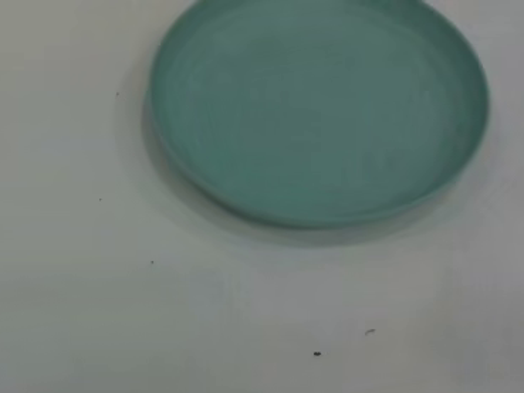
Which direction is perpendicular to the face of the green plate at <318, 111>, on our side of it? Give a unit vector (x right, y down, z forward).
(0.12, -0.60, -0.79)

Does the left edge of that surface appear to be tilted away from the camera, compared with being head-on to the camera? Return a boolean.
False

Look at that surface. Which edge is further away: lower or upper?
Upper.

